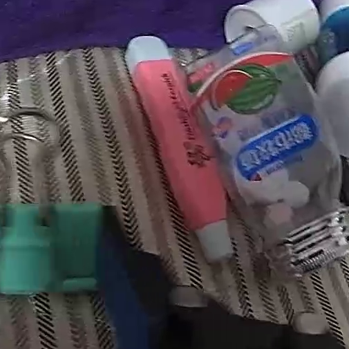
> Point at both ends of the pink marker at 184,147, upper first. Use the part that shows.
141,35 and 219,262
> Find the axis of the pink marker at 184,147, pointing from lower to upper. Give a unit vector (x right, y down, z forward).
x=-0.30, y=-0.90, z=0.32
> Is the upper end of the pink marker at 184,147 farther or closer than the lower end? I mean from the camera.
farther
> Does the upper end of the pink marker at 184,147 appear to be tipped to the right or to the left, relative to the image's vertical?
to the left
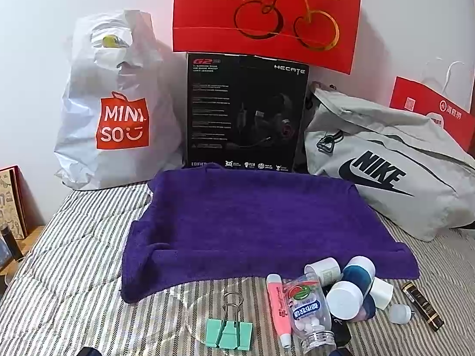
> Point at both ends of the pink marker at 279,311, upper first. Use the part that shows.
272,273 and 286,349
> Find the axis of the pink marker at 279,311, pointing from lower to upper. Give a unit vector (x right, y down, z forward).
x=-0.09, y=-0.47, z=0.88
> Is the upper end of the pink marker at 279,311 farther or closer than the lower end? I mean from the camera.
farther
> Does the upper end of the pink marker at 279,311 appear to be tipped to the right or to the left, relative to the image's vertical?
to the left
